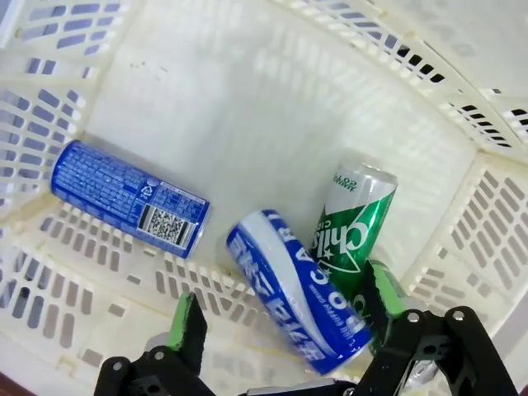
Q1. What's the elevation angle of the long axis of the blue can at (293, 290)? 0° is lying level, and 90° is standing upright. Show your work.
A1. Ends: lower (343, 363); upper (244, 218)
Axis, upper to lower (right, down, forward): (0.53, 0.75, -0.38)
Up: (0.06, 0.29, -0.96)
Result: 38°.

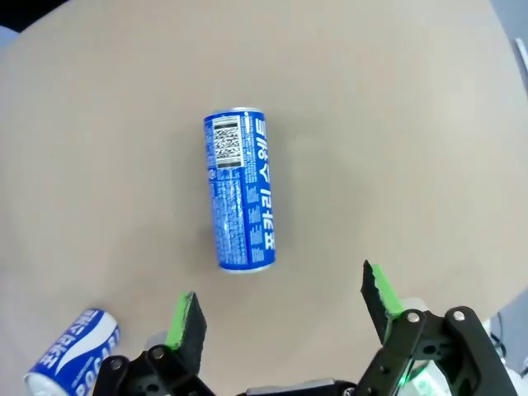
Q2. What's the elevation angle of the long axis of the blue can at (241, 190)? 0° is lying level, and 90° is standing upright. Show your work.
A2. Ends: lower (249, 272); upper (233, 107)
Axis, upper to lower (right, down, forward): (0.09, 0.99, 0.07)
Up: (0.10, 0.08, -0.99)
Result: 1°.

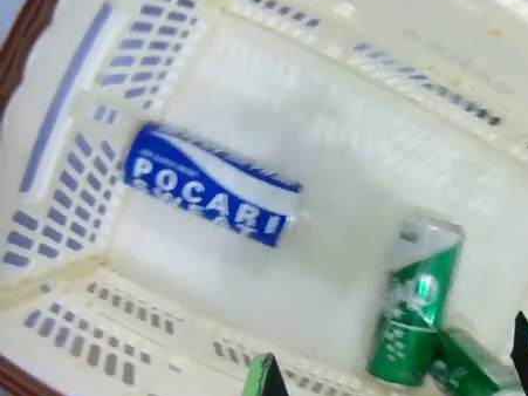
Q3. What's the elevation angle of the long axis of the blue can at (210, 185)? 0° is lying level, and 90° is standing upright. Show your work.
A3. Ends: right (290, 221); left (129, 147)
Axis, left to right (right, down, forward): (0.91, 0.42, 0.01)
Up: (-0.09, 0.01, -1.00)
Result: 5°.

